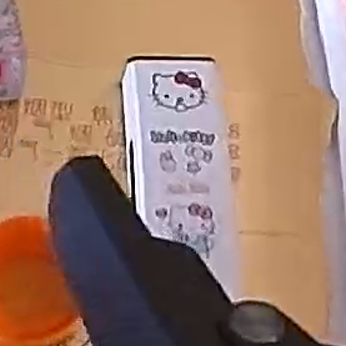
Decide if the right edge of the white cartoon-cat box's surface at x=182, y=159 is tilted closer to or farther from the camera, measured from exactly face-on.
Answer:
farther from the camera
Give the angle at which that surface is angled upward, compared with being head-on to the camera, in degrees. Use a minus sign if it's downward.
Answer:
28
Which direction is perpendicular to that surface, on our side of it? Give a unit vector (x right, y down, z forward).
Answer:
[0.23, -0.44, -0.87]
